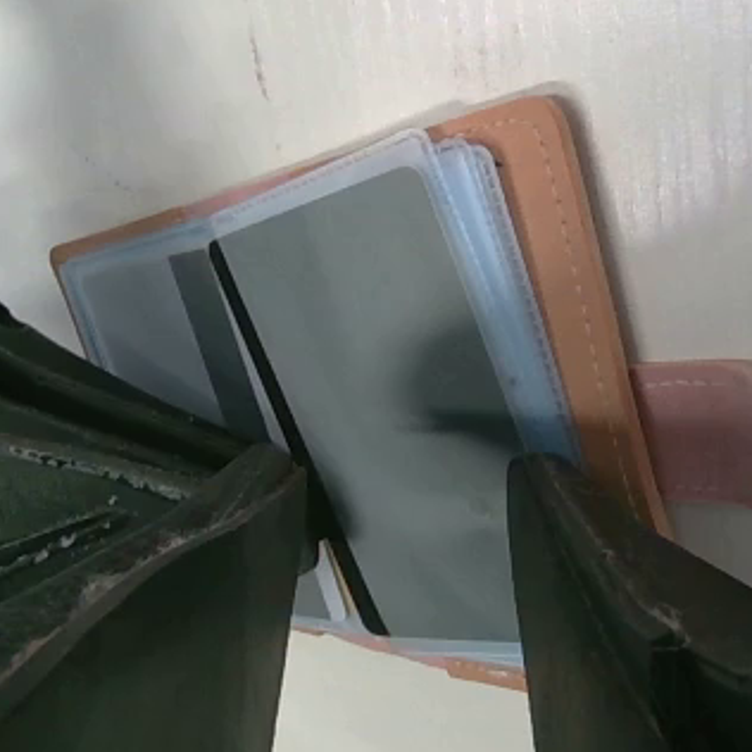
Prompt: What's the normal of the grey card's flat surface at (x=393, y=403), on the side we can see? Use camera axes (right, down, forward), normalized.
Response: x=-0.66, y=0.35, z=-0.67

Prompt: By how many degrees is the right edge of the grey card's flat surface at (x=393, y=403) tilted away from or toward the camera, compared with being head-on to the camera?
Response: Toward the camera by 44 degrees

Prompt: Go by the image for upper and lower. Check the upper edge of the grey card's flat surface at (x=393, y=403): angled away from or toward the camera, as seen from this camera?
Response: Toward the camera

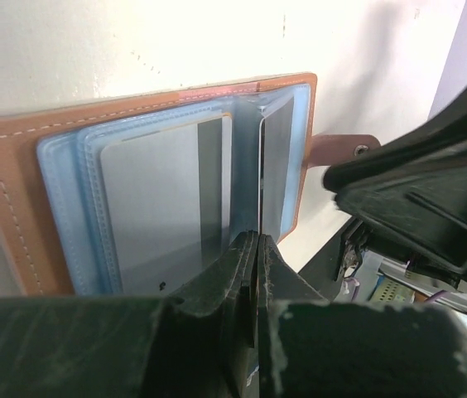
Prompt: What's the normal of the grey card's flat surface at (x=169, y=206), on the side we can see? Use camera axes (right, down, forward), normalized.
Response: x=0.77, y=0.34, z=-0.54

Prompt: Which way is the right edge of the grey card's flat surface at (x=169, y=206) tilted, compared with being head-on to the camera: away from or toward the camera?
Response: Away from the camera

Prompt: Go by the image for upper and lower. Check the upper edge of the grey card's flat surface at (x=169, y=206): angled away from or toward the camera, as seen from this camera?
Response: Toward the camera

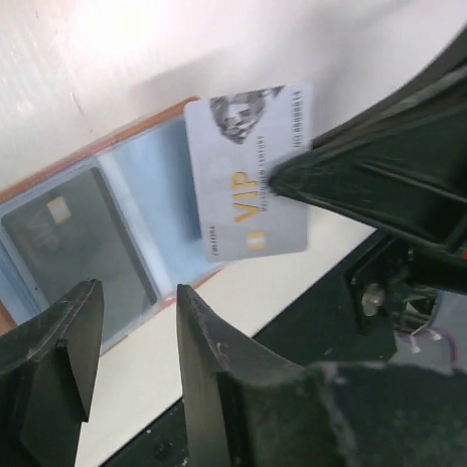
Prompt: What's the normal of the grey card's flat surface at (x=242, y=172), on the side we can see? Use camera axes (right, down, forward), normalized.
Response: x=0.03, y=0.48, z=-0.87

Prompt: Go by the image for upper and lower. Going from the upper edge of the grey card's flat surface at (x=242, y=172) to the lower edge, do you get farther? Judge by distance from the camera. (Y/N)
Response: Y

